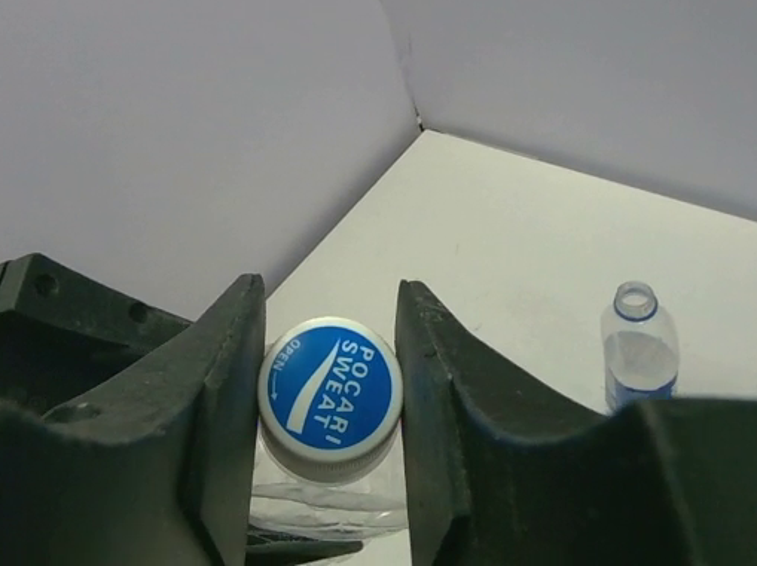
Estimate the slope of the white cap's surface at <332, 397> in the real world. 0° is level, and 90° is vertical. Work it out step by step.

Normal (right, down, forward): [0.06, -0.37, -0.93]
Up: [-0.28, -0.60, -0.75]
Result: 26 degrees.

